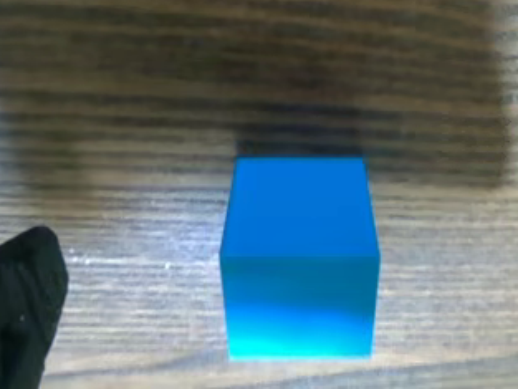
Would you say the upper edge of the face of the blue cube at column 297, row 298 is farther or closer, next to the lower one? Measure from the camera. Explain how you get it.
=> Normal (right, down, forward): [-0.07, 0.61, -0.79]
Result: closer
